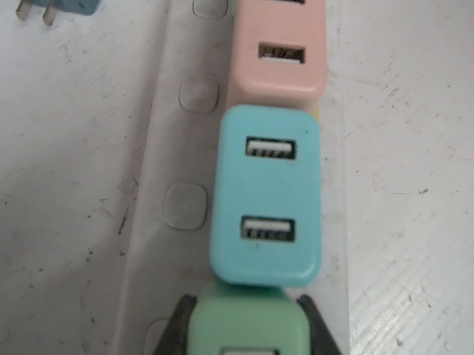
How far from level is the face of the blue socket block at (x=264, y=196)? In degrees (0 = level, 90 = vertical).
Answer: 1°
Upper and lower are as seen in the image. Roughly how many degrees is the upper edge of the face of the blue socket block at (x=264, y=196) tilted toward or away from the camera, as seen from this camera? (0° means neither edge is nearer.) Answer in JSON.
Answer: {"direction": "away", "degrees": 8}
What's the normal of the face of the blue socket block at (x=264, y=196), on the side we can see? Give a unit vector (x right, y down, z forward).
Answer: (0.03, -0.18, -0.98)
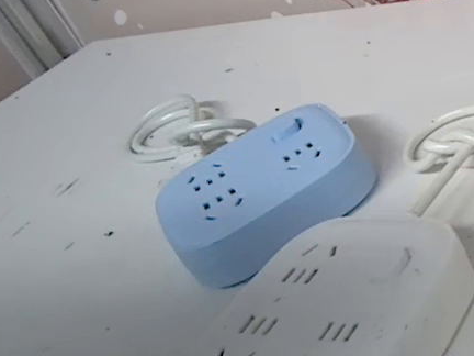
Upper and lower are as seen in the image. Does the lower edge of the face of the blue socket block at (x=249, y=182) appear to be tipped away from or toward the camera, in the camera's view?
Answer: Toward
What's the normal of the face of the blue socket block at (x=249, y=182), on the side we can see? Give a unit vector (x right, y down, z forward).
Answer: (-0.49, -0.76, -0.43)
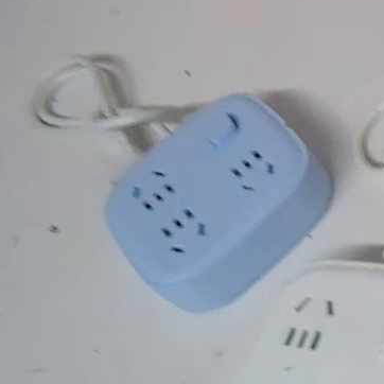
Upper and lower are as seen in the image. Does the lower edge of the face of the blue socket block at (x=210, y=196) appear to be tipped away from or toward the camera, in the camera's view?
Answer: Toward
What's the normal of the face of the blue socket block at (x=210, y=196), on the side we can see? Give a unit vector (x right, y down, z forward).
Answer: (-0.55, -0.54, -0.63)
